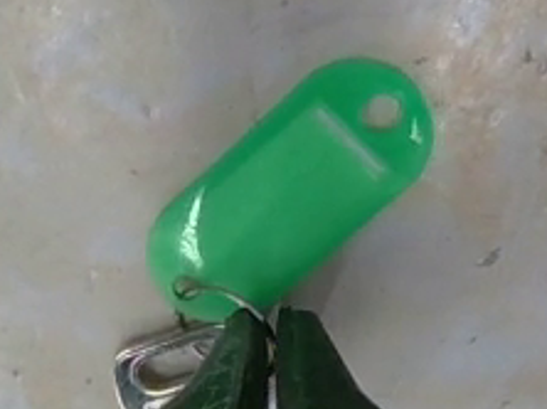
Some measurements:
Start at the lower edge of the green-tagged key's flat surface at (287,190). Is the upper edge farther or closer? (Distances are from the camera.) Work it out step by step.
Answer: Normal (right, down, forward): (-0.04, 0.44, -0.90)
Result: Closer.
